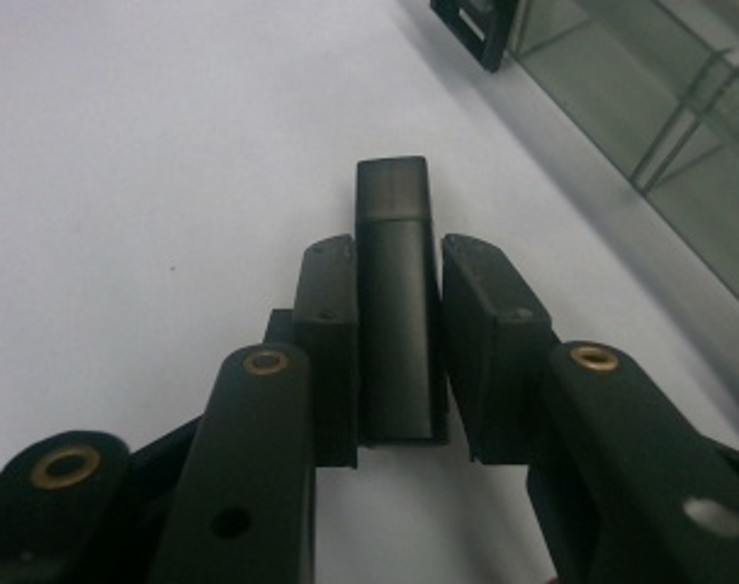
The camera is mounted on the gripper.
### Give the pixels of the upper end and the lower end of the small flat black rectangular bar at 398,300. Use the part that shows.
391,158 and 405,444

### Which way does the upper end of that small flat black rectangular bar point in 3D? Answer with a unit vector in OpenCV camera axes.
x=-0.03, y=-0.94, z=0.34

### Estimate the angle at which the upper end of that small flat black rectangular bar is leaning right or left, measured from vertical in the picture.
3 degrees left

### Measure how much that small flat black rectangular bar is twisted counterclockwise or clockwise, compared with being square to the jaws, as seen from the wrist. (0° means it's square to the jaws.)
2 degrees counterclockwise

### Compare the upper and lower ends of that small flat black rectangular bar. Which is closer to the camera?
lower

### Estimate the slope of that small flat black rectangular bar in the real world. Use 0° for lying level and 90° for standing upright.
0 degrees

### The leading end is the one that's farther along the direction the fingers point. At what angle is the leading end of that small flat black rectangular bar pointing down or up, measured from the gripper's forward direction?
52 degrees up

